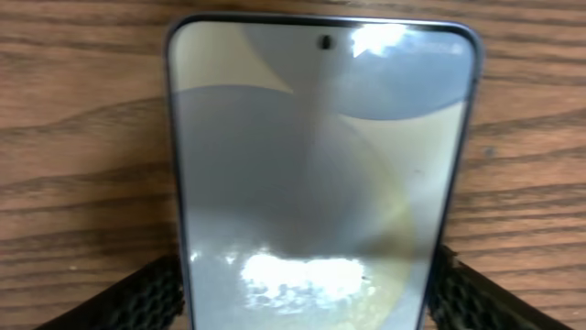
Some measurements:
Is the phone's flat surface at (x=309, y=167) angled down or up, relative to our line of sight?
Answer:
down
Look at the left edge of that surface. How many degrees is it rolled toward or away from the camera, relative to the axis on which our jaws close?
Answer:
toward by 2°
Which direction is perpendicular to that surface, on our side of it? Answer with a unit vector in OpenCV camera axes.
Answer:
[0.02, 0.33, -0.94]
